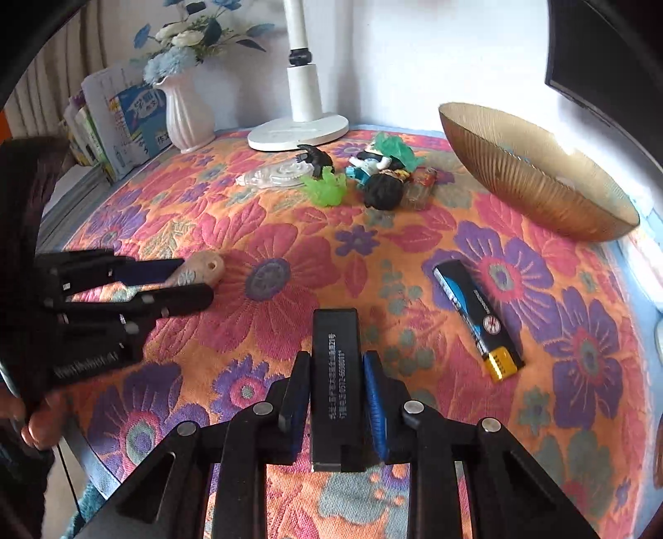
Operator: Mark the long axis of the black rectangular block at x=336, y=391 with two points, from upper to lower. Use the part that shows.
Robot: x=336, y=309 and x=337, y=472
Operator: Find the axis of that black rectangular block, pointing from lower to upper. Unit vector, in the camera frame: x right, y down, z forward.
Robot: x=0.01, y=-0.70, z=0.72
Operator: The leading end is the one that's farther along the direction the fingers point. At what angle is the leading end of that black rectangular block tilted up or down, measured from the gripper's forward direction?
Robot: Up by 35°.
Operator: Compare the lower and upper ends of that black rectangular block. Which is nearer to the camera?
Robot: Lower.
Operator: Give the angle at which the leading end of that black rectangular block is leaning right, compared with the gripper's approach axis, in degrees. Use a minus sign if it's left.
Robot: 0
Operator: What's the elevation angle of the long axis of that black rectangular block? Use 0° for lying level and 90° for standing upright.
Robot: 4°.
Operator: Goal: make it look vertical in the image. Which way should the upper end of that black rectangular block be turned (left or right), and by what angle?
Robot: 0°.
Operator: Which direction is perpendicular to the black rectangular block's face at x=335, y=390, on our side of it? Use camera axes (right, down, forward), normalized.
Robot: x=0.01, y=-0.71, z=-0.70
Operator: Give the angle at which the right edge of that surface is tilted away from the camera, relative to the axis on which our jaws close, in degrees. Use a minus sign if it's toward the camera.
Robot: 1
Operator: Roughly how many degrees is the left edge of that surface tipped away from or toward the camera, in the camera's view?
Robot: Toward by 1°.
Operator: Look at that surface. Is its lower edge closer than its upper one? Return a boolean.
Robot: True
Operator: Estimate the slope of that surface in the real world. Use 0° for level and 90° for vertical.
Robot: 5°.
